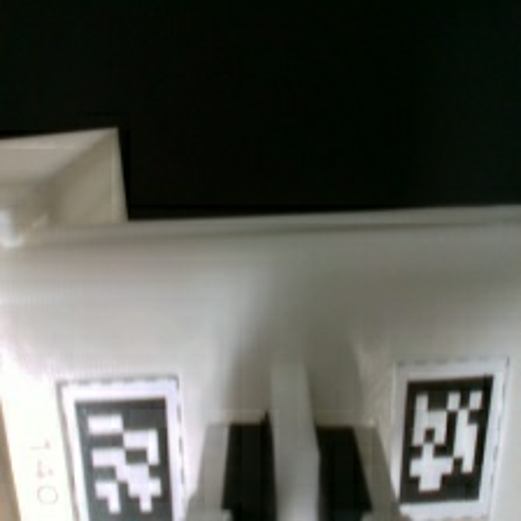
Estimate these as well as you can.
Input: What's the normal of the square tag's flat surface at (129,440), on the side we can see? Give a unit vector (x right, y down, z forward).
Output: x=0.01, y=0.32, z=-0.95
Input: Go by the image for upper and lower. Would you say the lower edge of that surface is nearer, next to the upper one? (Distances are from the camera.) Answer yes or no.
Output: No
